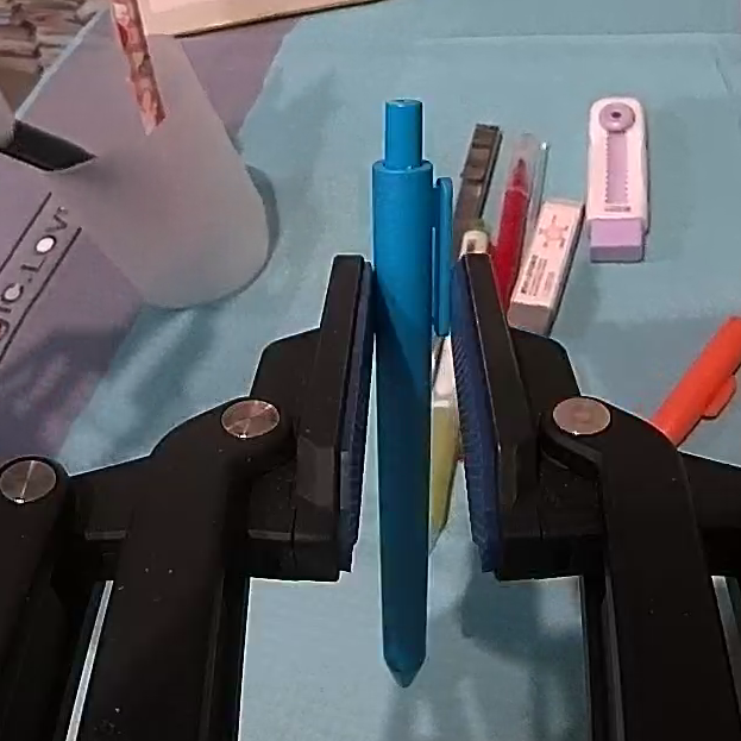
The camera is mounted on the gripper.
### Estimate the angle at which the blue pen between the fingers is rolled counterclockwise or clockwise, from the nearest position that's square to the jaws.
0 degrees

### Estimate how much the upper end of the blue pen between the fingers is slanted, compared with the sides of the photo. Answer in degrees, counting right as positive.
0

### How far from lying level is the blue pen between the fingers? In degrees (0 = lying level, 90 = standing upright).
53 degrees

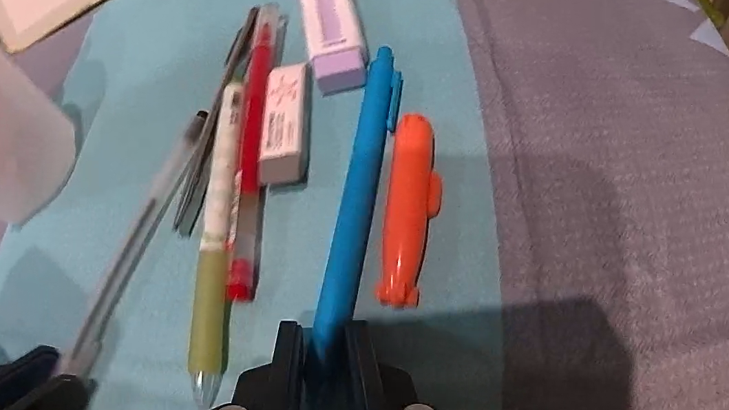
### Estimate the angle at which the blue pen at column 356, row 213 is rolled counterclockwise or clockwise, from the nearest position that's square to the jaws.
Clockwise by 16 degrees

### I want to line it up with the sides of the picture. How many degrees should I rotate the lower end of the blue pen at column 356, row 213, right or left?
Turn it right by 12 degrees

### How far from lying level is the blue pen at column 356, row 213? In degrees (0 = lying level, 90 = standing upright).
1 degree

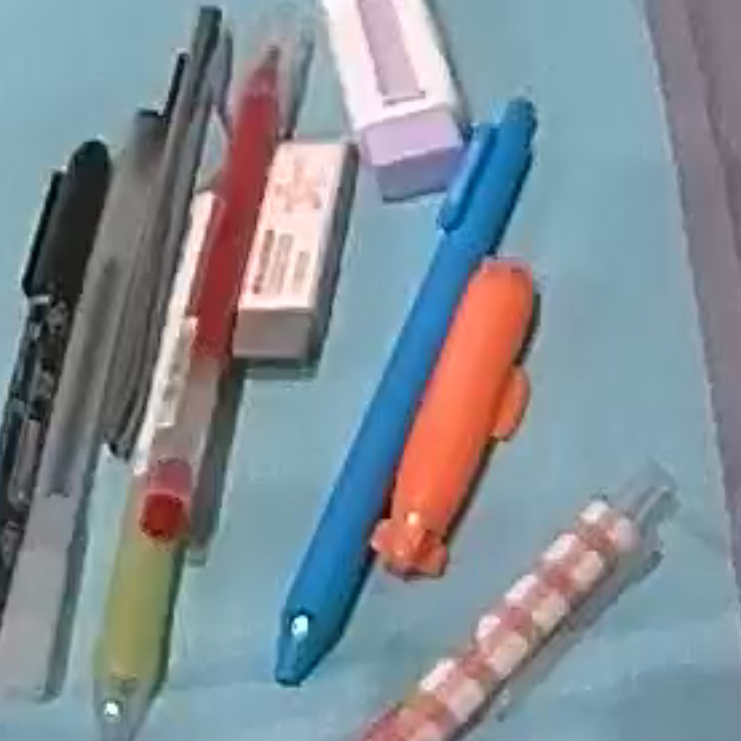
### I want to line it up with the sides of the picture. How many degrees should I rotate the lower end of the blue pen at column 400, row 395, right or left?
Turn it right by 22 degrees

